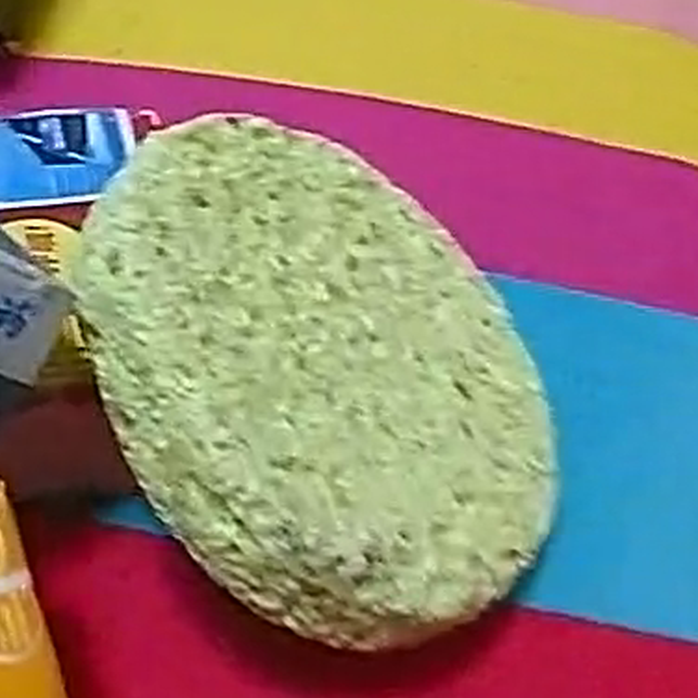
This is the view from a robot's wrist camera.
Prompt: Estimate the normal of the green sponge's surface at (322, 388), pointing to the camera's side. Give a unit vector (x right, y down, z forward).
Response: (0.62, -0.52, -0.59)

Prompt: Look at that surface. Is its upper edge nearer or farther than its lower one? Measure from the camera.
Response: Farther

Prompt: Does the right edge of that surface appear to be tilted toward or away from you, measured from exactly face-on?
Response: Away from me

